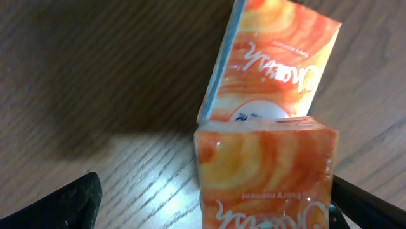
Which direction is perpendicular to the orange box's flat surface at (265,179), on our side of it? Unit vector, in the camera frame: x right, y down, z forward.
x=-0.04, y=0.13, z=-0.99

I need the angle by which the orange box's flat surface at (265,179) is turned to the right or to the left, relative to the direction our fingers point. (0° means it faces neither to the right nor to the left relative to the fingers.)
To the left by 2°

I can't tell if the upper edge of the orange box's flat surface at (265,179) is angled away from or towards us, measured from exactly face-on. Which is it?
Towards us

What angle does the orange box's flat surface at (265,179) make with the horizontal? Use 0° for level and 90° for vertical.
11°

